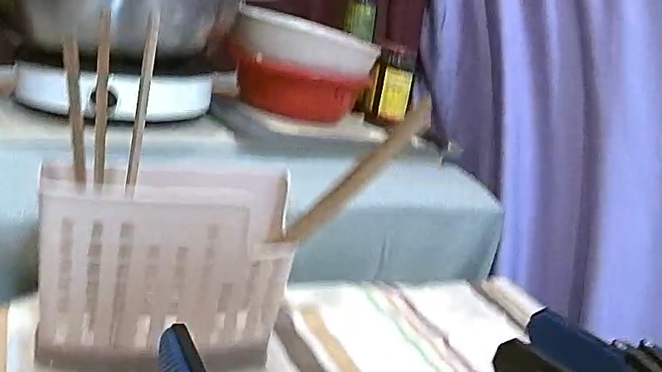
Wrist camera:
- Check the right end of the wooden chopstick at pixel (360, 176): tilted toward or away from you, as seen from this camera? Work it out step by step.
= Ends: right (433, 103); left (283, 246)
Axis, left to right (right, down, forward): (0.71, -0.64, -0.31)
Result: toward me
